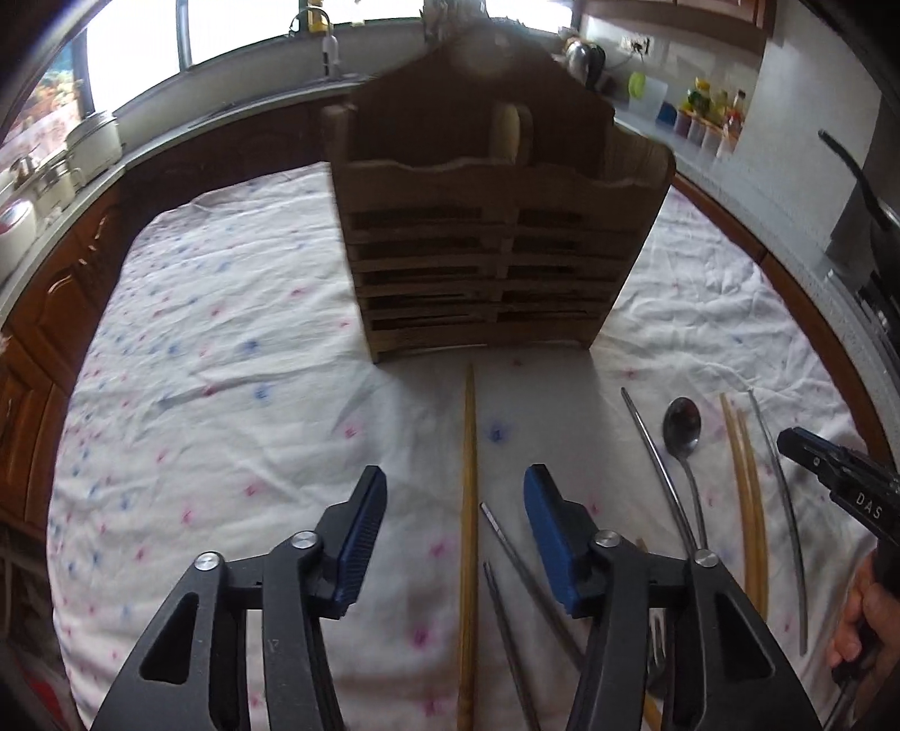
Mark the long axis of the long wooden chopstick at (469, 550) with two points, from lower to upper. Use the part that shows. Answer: (466, 730) and (470, 362)
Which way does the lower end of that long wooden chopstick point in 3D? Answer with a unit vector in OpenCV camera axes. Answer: [-0.03, 0.80, -0.59]
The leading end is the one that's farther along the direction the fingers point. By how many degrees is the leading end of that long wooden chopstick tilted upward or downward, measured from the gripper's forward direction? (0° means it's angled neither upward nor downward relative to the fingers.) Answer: Up by 41 deg.
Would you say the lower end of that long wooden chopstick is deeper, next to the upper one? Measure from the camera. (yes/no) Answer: No.
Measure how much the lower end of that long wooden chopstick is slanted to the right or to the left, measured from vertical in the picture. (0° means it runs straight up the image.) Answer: Left by 1 deg.
